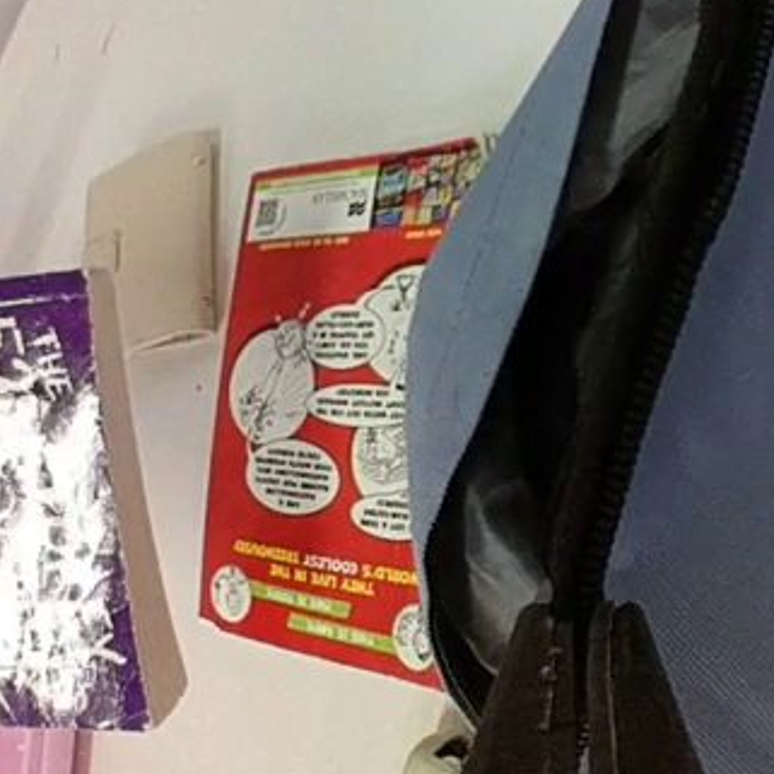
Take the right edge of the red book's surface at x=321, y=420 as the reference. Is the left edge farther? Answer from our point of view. Yes
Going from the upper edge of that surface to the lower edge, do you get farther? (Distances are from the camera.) No
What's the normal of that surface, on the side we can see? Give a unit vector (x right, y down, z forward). (-0.58, -0.15, -0.80)
